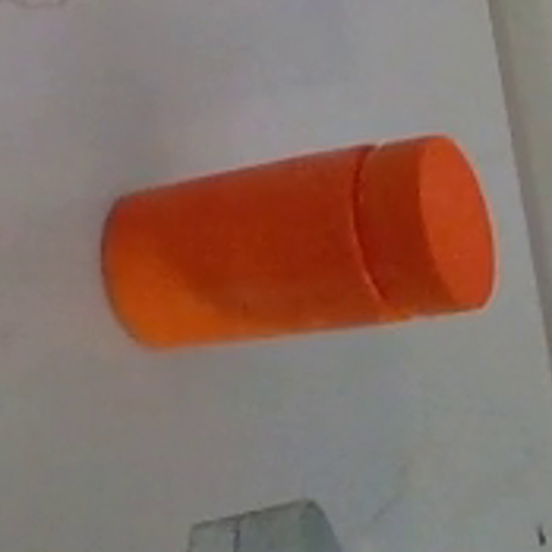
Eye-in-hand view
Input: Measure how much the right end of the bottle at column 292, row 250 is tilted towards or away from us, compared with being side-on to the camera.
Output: towards us by 28 deg
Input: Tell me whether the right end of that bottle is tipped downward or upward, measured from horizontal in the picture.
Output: upward
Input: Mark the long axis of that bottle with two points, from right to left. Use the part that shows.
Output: column 492, row 218 and column 103, row 280
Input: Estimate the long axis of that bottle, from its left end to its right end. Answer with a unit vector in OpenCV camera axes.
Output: [0.87, -0.15, -0.47]
